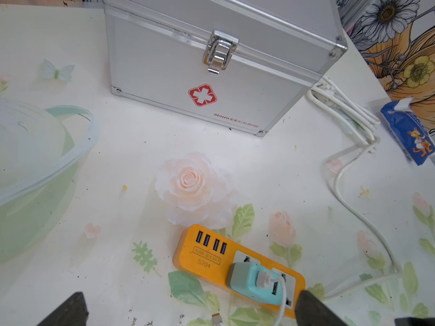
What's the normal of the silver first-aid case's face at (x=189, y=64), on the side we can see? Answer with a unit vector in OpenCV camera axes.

(-0.05, 0.87, -0.49)

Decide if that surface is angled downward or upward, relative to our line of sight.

downward

